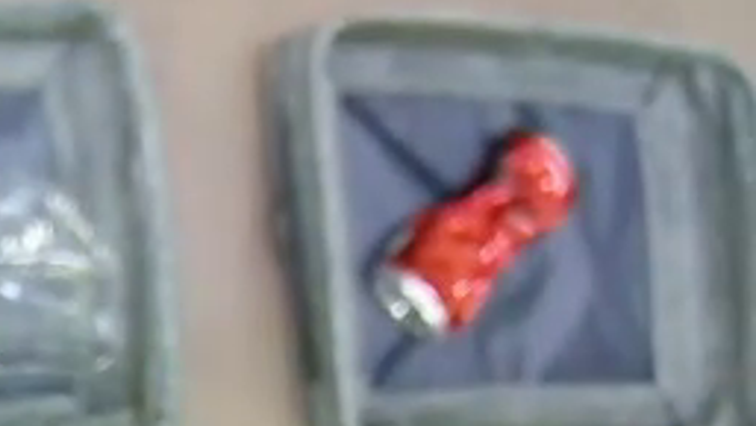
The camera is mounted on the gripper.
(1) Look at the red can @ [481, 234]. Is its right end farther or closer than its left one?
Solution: Farther
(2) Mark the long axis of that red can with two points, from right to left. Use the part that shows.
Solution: [567, 153] and [393, 315]
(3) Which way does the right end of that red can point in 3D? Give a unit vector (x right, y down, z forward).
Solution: [0.71, -0.63, 0.33]
